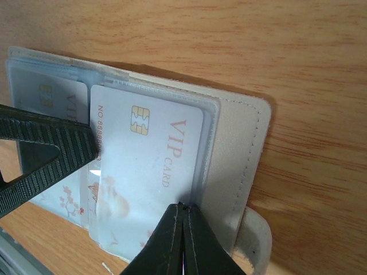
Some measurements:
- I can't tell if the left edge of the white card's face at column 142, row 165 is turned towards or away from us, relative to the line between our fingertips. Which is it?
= Away.
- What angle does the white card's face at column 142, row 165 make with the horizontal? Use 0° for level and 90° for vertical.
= 8 deg.
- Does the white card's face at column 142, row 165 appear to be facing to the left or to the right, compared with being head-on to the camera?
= Left.
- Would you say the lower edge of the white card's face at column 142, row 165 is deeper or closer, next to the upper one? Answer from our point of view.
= Deeper.
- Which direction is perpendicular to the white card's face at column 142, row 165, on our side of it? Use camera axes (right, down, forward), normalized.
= [-0.39, 0.23, -0.89]
